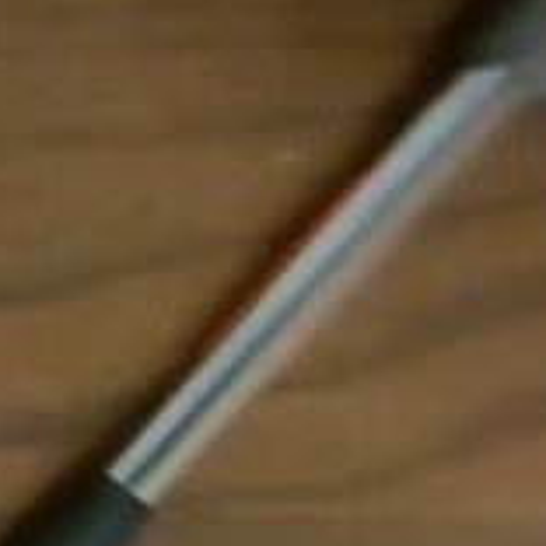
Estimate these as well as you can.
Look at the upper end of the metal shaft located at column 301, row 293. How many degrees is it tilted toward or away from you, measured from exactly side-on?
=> Away from me by 6°.
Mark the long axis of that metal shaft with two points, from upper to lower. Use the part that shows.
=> column 503, row 66 and column 126, row 489
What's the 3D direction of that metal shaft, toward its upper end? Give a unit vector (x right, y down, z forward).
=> [0.62, -0.78, 0.10]
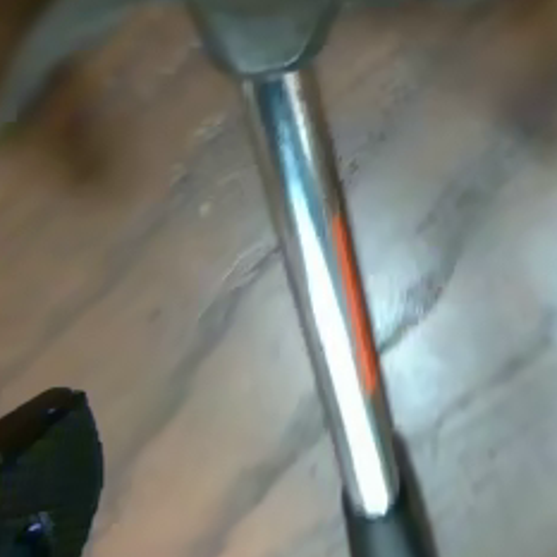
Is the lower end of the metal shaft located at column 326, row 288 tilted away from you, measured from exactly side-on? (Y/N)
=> Y
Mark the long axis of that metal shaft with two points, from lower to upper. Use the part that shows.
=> column 385, row 514 and column 272, row 76
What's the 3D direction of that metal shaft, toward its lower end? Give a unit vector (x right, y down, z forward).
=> [0.24, 0.83, 0.50]
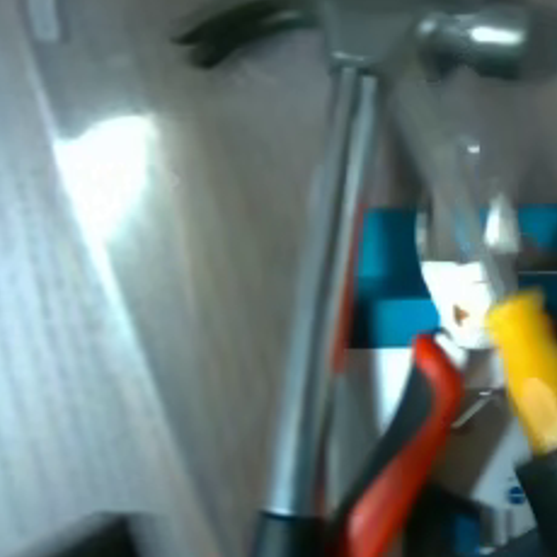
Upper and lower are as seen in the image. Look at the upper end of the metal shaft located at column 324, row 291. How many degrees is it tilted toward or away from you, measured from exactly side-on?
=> Away from me by 9°.
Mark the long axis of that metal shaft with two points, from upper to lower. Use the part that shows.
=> column 362, row 71 and column 286, row 515
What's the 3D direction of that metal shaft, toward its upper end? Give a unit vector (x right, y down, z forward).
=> [0.17, -0.97, 0.15]
